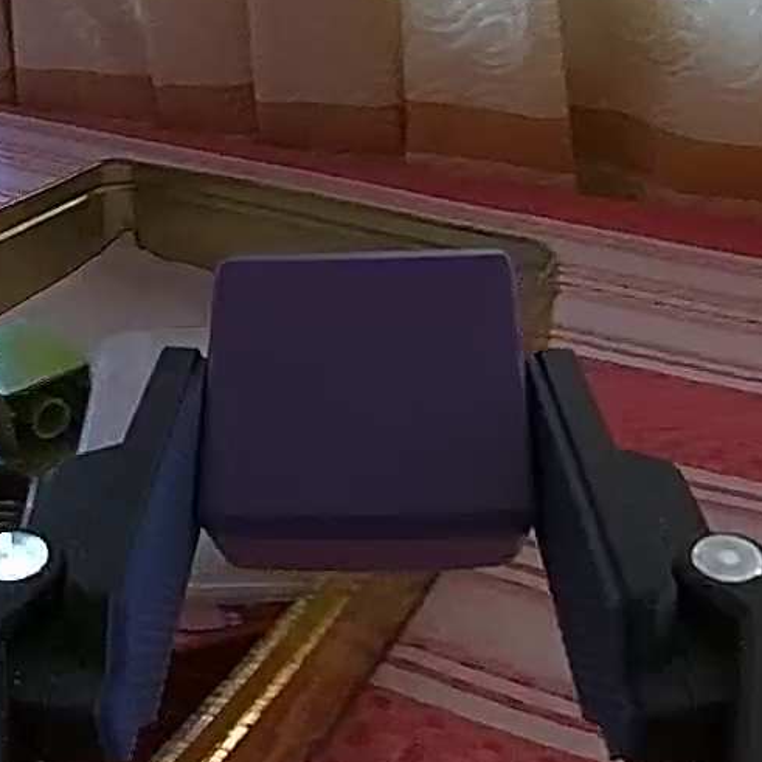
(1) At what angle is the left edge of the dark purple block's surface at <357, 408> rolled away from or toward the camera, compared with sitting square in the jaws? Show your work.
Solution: Normal (right, down, forward): (-0.01, -0.45, -0.89)
Line between the fingertips: (1.00, 0.00, 0.02)
Result: 2 degrees away
